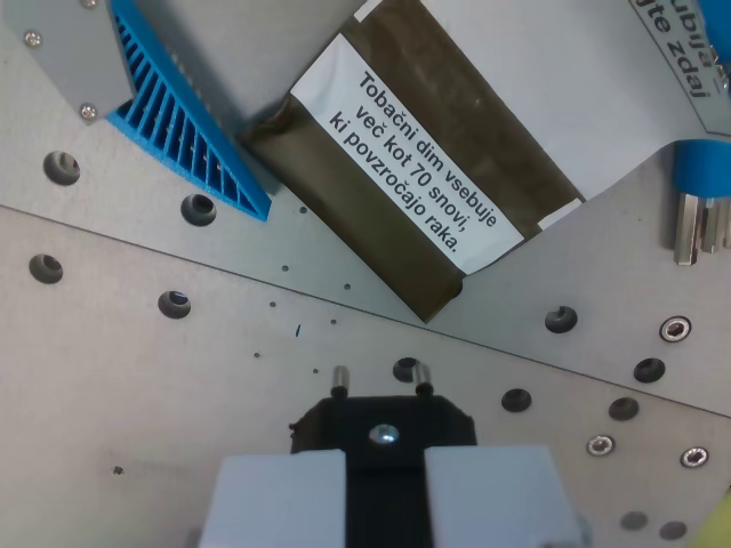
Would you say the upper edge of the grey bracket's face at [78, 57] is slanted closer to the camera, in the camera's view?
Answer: yep
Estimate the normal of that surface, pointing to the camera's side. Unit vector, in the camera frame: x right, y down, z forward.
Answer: [0.03, 0.44, -0.90]
